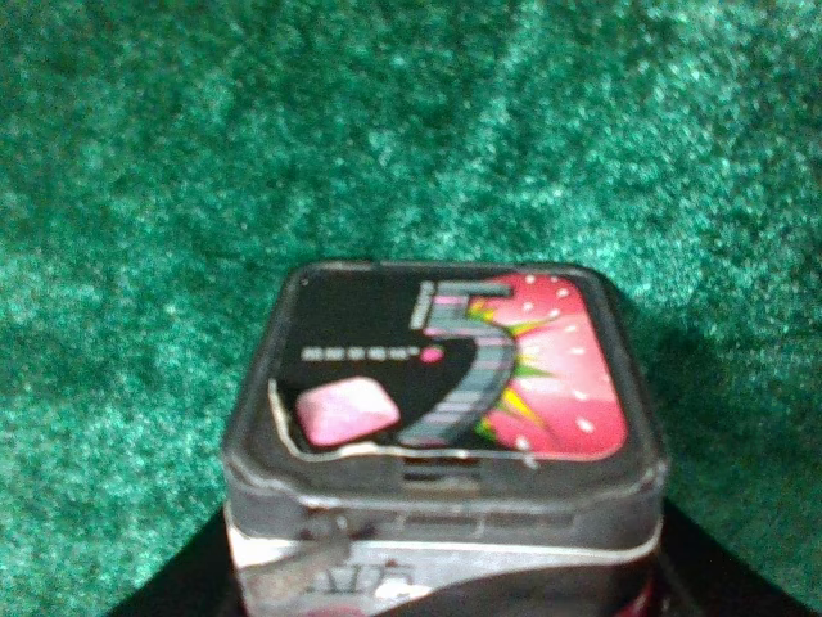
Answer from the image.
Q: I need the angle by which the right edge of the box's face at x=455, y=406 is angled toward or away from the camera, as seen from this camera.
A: away by 3 degrees
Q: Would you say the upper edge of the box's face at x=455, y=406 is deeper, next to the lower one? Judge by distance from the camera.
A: yes
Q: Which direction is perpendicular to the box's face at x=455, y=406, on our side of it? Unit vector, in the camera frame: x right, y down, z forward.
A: (0.00, -0.79, -0.62)
